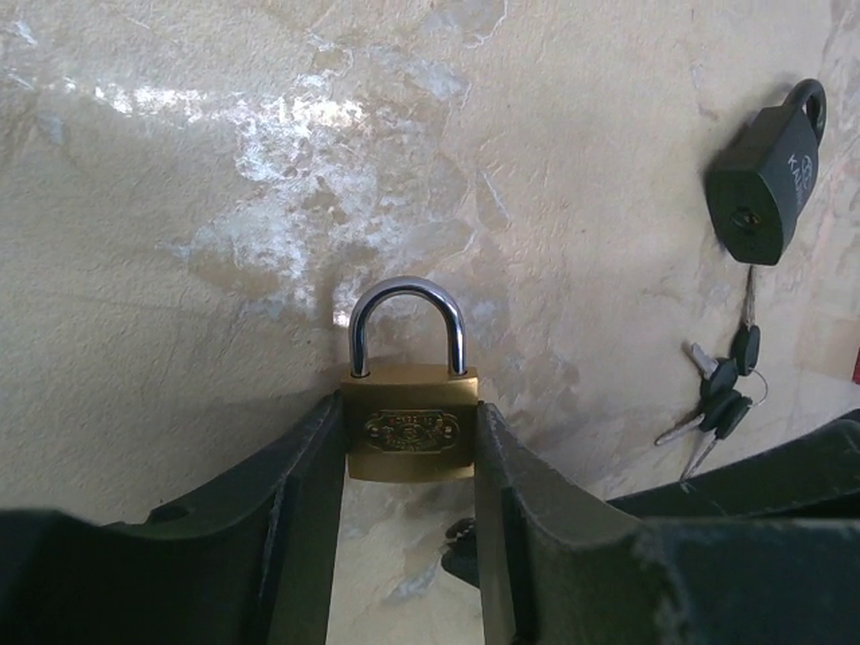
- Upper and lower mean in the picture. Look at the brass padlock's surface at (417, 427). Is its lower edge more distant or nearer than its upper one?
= more distant
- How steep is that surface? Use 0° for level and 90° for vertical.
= 36 degrees
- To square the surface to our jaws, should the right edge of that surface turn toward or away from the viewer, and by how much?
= turn it away from the viewer by 2 degrees
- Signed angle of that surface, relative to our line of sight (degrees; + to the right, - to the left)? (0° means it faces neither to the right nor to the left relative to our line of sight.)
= -4
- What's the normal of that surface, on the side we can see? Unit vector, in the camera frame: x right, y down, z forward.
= (-0.03, 0.35, -0.94)
